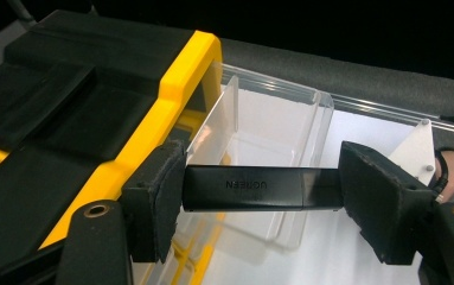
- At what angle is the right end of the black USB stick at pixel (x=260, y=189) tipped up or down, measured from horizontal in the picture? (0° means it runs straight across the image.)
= 0°
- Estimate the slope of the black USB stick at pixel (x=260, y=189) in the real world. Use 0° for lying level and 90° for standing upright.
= 1°
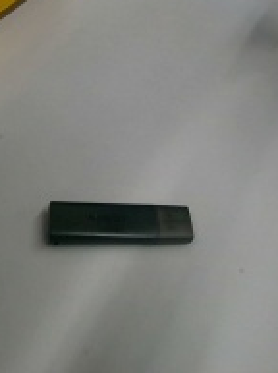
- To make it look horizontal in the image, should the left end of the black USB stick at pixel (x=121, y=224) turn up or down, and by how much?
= turn it down by 2°
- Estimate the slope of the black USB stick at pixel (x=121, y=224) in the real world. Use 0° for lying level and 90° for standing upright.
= 2°
